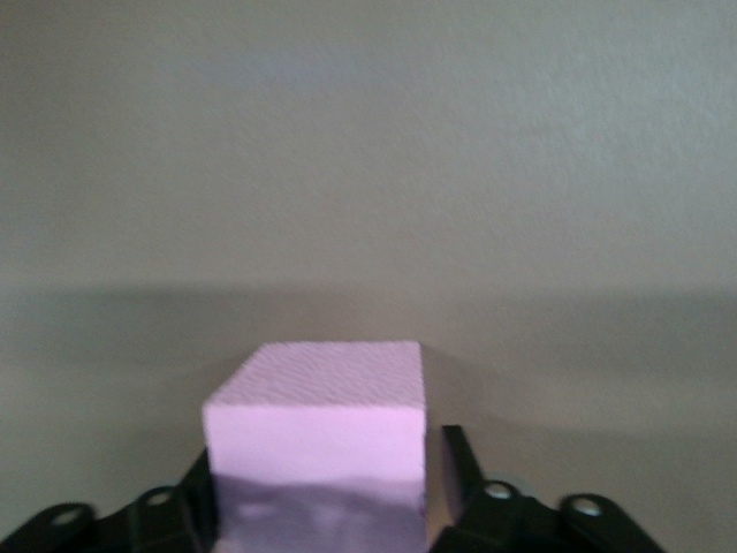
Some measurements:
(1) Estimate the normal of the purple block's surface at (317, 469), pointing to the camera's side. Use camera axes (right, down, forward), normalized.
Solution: [-0.08, 0.17, -0.98]
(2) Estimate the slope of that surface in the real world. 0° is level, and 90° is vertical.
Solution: 1 deg
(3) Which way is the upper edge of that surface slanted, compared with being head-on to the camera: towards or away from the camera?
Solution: Towards
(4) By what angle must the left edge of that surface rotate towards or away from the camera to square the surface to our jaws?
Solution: Turn it 5 deg towards the camera
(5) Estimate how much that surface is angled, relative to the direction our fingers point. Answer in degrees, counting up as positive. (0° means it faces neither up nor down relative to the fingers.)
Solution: -3
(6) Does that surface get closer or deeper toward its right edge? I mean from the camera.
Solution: Closer
